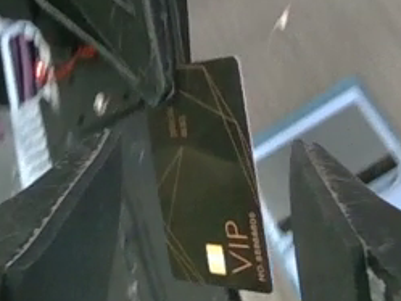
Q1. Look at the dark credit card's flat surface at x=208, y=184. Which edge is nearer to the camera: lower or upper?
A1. upper

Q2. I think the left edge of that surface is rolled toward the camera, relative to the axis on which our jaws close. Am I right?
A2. no

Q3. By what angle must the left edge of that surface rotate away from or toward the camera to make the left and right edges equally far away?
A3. turn it 42° toward the camera

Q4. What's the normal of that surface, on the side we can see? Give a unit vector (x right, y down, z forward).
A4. (-0.66, 0.18, -0.73)

